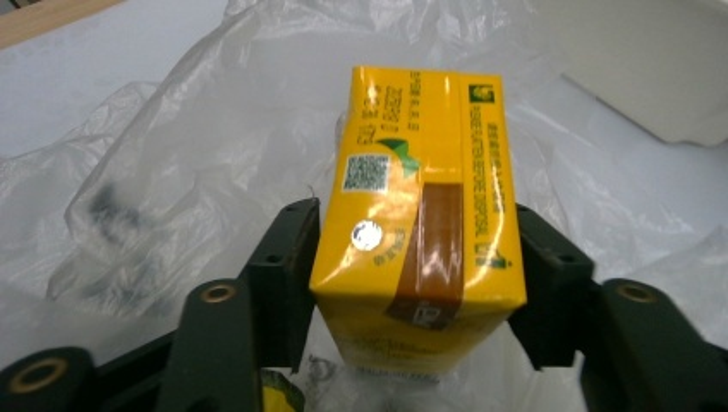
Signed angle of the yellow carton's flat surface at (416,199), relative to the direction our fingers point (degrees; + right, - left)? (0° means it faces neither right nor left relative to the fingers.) 0
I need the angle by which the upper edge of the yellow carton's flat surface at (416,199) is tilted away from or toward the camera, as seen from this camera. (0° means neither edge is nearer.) away by 26 degrees
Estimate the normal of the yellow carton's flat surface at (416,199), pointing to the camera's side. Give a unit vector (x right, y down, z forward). (0.00, -0.42, -0.91)
